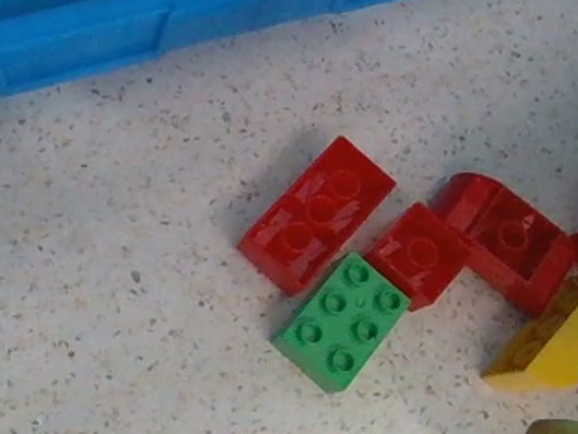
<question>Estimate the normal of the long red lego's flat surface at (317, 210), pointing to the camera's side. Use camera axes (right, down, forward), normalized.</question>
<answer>[0.31, -0.18, -0.93]</answer>
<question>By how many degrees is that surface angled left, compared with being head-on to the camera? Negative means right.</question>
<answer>-20</answer>
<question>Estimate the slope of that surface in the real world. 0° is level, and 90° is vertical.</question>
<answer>7 degrees</answer>
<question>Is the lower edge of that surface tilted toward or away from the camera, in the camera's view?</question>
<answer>toward</answer>
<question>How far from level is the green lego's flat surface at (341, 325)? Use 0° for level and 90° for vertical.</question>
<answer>1 degree</answer>
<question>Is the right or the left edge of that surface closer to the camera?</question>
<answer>left</answer>
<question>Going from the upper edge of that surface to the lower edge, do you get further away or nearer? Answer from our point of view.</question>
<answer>nearer</answer>
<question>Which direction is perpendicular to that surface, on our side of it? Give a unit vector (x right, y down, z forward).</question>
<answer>[0.27, -0.28, -0.92]</answer>
